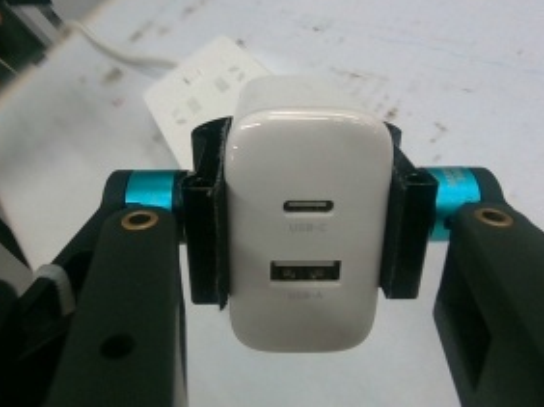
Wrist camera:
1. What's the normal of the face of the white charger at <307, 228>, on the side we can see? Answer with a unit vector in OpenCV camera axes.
[0.00, 0.41, -0.91]
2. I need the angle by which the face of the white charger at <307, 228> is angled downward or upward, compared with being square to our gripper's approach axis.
Down by 2 deg
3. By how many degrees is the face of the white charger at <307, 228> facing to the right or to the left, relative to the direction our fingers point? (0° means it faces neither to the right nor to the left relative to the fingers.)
Left by 2 deg
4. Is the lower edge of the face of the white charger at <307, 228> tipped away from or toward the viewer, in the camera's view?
Away
